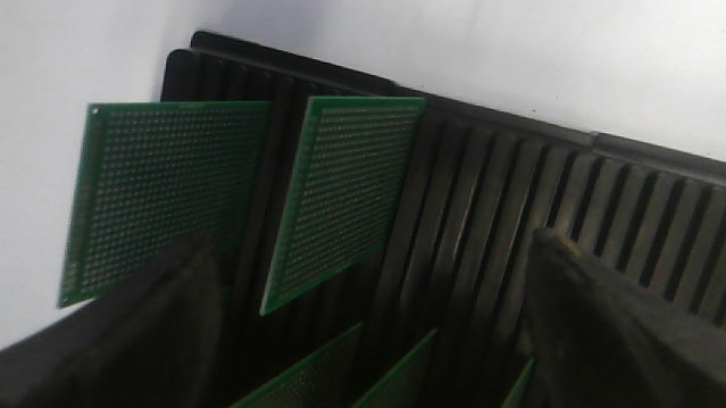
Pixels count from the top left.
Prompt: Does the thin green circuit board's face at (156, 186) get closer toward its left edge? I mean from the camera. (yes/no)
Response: yes

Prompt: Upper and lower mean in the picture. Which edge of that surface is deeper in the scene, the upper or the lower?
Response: lower

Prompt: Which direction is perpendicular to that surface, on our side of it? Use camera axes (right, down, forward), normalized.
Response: (0.84, 0.32, -0.43)

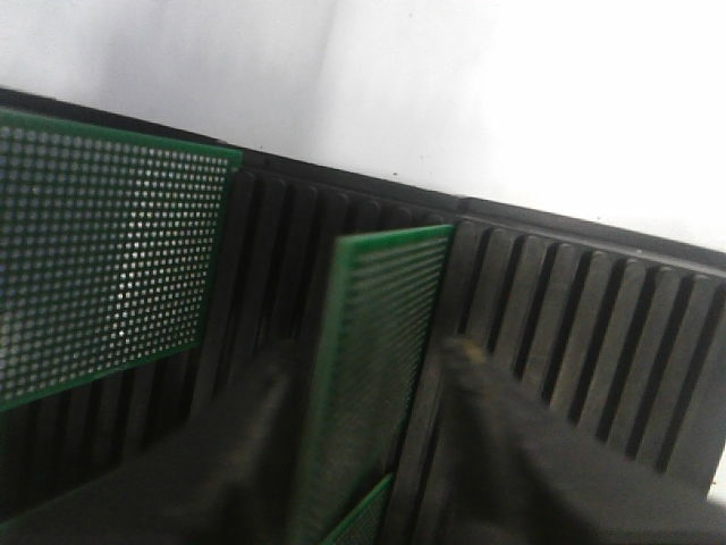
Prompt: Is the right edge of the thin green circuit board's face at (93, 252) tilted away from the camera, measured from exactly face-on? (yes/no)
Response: yes

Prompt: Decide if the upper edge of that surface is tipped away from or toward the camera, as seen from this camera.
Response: toward

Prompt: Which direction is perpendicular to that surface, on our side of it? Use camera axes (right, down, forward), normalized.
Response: (0.90, 0.26, -0.35)

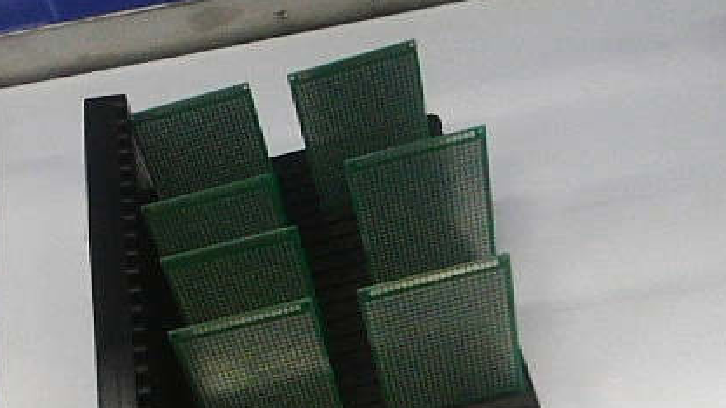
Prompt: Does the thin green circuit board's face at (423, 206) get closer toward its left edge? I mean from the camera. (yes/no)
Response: yes

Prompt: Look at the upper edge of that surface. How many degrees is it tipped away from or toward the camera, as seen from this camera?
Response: toward by 35°

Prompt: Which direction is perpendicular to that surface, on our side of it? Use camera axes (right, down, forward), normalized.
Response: (0.19, 0.55, -0.82)

